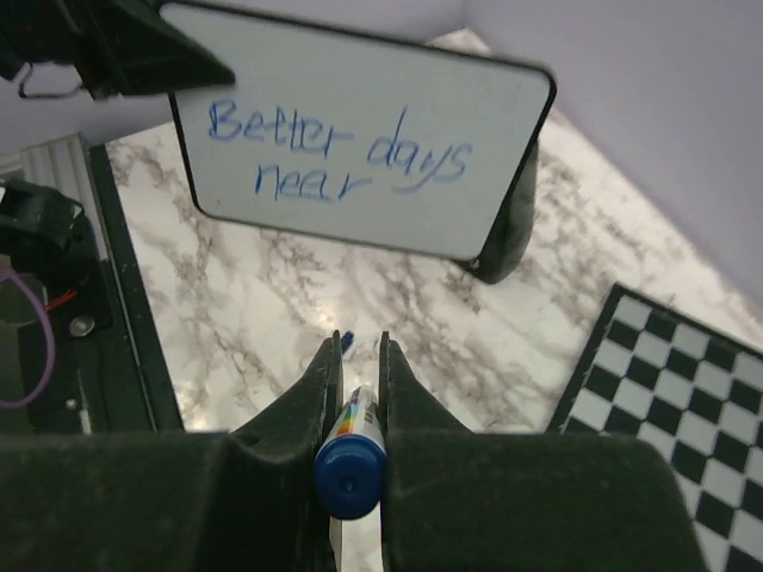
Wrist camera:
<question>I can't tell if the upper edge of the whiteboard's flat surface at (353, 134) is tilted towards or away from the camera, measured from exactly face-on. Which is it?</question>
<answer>Towards.</answer>
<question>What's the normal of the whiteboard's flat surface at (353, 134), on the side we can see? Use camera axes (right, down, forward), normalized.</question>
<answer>x=-0.10, y=0.77, z=-0.63</answer>
